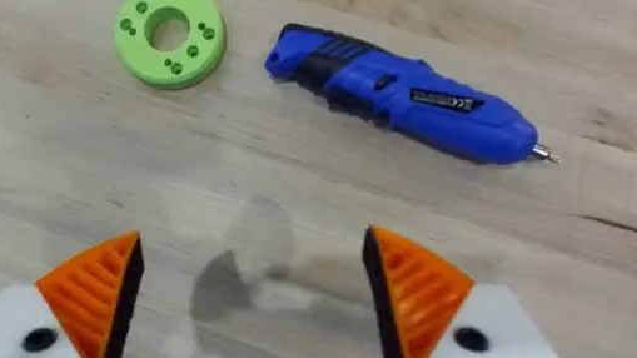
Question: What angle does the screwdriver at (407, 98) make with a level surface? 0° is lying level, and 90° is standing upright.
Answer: 3 degrees

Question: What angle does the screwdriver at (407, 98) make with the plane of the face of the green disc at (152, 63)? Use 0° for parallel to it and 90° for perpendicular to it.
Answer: 3 degrees

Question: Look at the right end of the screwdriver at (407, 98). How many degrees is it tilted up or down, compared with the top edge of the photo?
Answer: down by 24 degrees

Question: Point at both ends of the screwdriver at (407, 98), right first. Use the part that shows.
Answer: (558, 164) and (274, 39)

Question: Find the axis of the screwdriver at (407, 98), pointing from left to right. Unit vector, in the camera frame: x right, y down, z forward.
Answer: (0.89, 0.44, -0.05)

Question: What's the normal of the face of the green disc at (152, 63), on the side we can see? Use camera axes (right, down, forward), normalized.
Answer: (0.09, -0.16, -0.98)

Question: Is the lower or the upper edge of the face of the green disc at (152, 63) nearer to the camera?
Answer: lower

